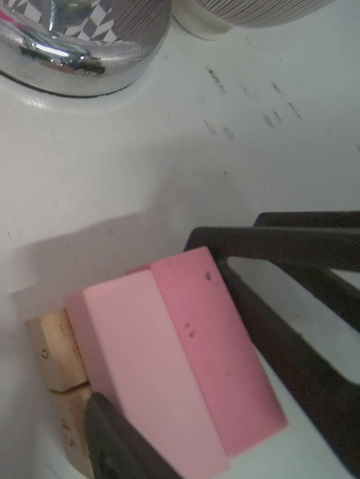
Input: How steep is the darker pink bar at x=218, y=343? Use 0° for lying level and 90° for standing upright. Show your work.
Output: Ends: upper x=179, y=254; lower x=265, y=455
Axis, lower to upper (right, down, forward): x=-0.37, y=-0.93, z=0.06
Up: x=0.69, y=-0.34, z=-0.64
Result: 2 degrees
